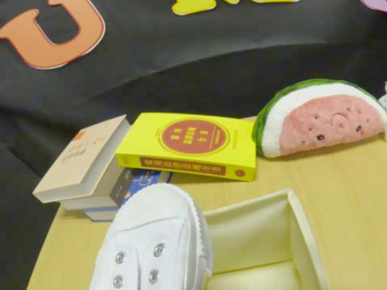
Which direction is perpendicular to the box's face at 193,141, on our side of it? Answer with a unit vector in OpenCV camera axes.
(-0.01, -0.77, -0.64)
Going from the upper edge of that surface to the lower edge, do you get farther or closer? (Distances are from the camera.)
Closer.
